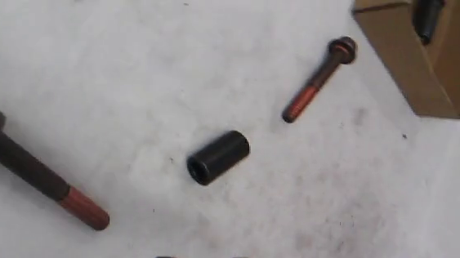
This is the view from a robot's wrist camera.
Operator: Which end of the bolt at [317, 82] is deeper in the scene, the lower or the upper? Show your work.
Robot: Ends: lower [285, 121]; upper [352, 39]
Axis, upper to lower (right, down, forward): (-0.59, 0.70, -0.41)
Result: The upper end.
